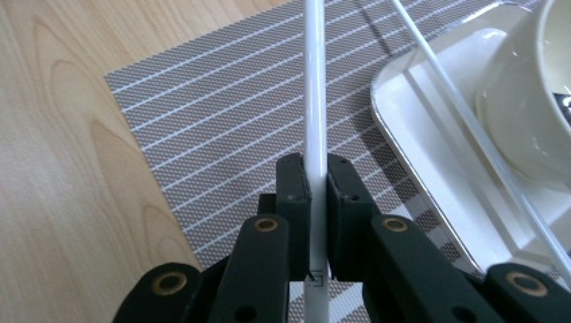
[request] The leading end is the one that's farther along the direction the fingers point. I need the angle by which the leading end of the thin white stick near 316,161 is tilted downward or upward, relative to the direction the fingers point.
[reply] 64° up.
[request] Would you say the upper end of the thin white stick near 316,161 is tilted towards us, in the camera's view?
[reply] No.
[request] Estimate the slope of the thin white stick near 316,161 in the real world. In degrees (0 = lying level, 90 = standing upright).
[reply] 4°.
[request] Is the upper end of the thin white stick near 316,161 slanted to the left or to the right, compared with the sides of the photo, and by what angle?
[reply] 1° left.
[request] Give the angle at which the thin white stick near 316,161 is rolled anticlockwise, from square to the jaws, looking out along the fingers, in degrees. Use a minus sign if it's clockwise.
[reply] 1
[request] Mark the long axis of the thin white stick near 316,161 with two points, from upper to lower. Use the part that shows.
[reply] 312,0 and 319,322
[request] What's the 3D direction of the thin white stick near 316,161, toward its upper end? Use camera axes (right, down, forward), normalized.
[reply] [-0.01, -0.99, 0.15]
